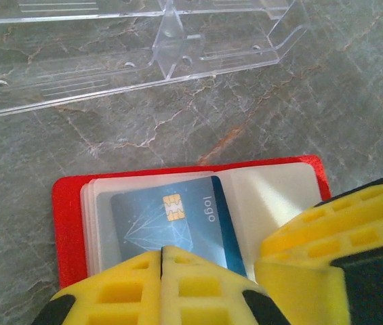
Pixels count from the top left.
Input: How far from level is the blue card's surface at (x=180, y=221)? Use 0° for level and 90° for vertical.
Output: 4 degrees
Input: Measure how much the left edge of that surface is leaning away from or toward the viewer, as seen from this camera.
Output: 22 degrees toward
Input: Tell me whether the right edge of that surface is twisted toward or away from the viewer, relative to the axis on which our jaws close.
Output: away
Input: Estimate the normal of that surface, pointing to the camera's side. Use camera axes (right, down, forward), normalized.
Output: (0.41, -0.27, -0.87)
